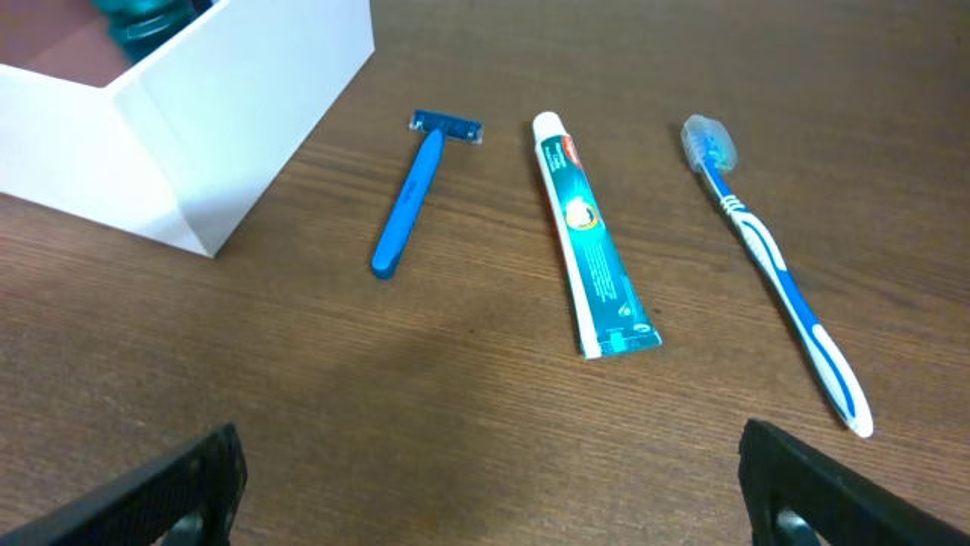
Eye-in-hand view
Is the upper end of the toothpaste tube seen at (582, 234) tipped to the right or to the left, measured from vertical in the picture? Left
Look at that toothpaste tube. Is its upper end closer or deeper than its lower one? Deeper
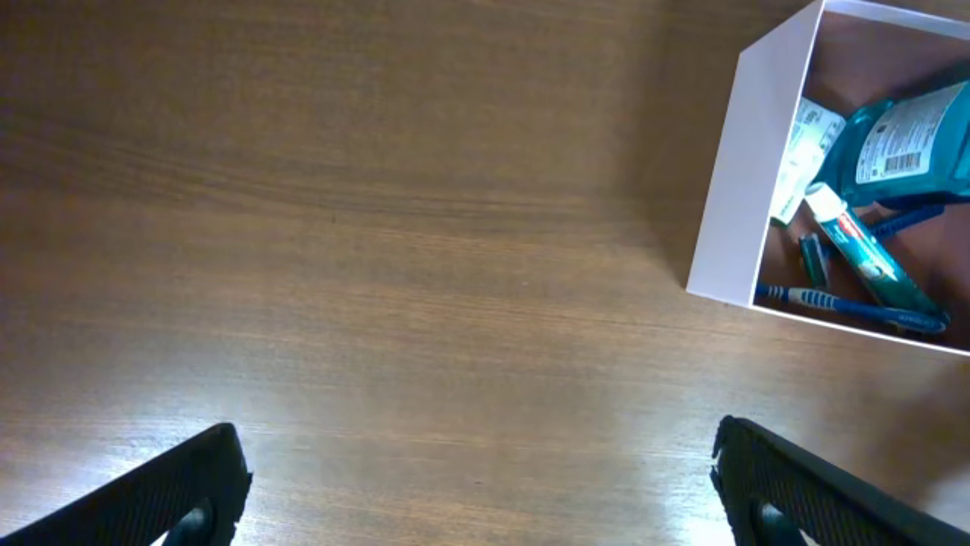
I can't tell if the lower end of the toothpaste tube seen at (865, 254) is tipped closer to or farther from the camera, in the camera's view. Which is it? Farther
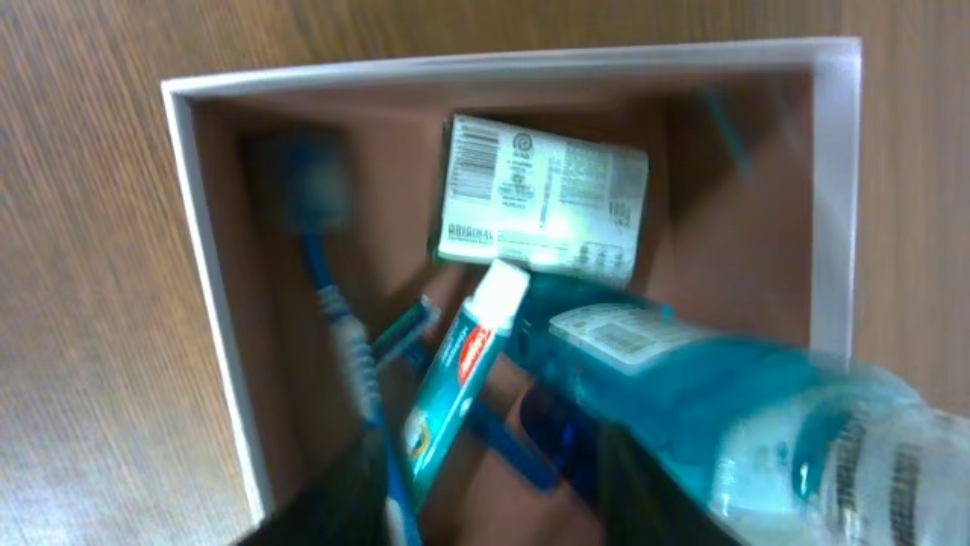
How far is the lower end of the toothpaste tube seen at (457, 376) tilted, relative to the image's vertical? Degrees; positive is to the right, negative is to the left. -26
